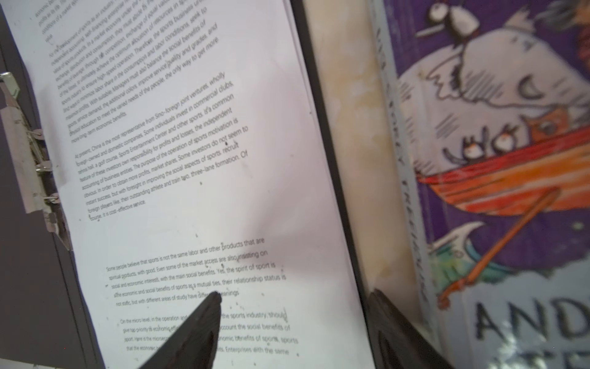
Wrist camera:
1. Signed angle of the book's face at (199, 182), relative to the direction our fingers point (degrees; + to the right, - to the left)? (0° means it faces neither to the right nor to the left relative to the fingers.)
-21
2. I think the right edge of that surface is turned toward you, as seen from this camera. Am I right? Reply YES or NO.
YES
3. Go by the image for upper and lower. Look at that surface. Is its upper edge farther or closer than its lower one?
Closer.
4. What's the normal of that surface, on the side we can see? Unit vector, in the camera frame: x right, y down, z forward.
(-0.32, 0.11, -0.94)
